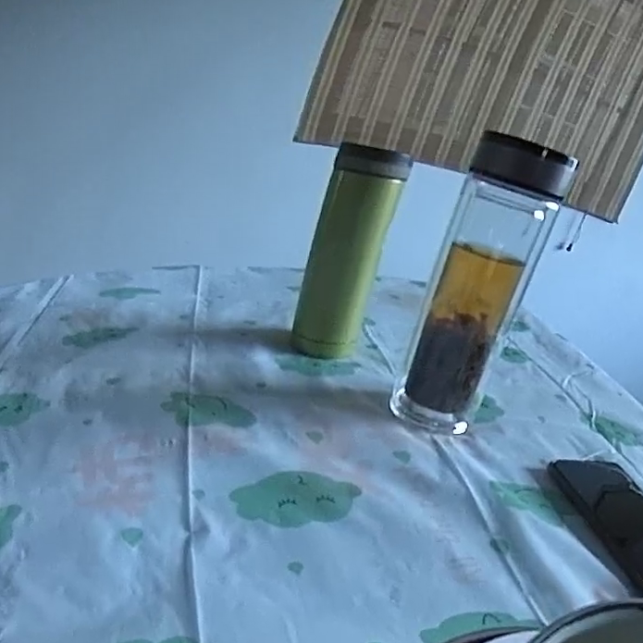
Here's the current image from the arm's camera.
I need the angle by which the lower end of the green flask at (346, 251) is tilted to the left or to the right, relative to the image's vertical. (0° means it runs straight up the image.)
14° to the left.
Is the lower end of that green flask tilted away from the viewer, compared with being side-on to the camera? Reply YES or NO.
YES
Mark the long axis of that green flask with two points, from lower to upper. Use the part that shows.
(322, 357) and (376, 147)
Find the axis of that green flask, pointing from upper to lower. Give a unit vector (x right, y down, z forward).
(-0.16, 0.94, 0.32)
